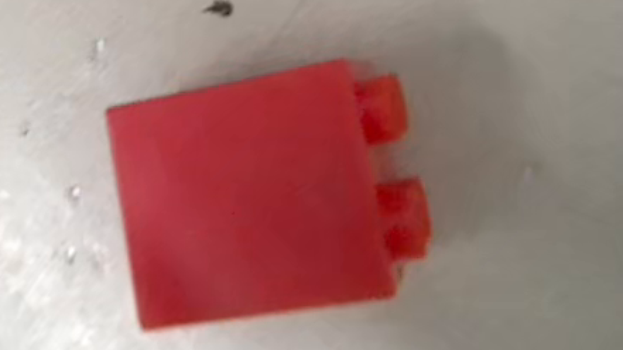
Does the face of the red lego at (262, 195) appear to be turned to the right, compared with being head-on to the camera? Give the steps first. Normal (right, down, forward): (-0.16, 0.10, -0.98)
Result: no
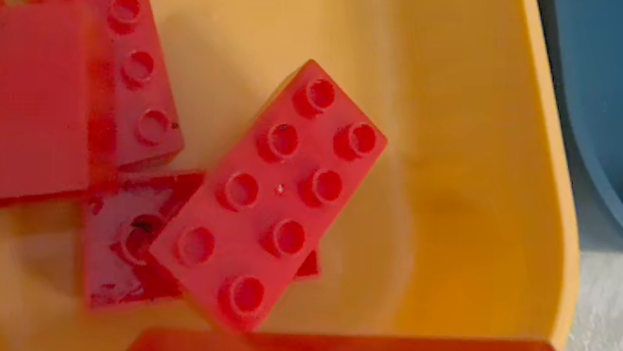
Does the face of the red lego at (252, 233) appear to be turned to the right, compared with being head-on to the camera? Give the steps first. Normal (right, down, forward): (0.30, -0.13, -0.94)
Result: yes
